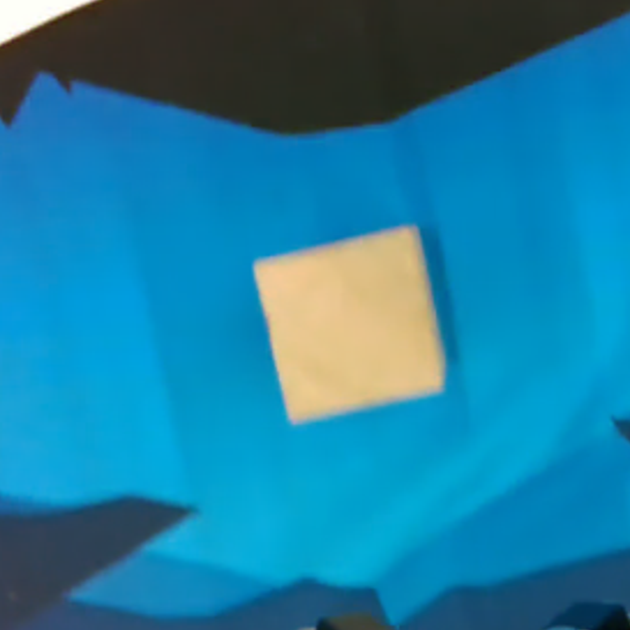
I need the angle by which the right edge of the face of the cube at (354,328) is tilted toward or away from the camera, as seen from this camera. Toward by 7 degrees.
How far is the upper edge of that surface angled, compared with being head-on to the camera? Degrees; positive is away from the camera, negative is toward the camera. -5
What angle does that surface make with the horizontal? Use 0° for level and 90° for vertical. 0 degrees.
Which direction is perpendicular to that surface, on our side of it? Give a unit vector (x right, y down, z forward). (-0.16, 0.08, -0.98)
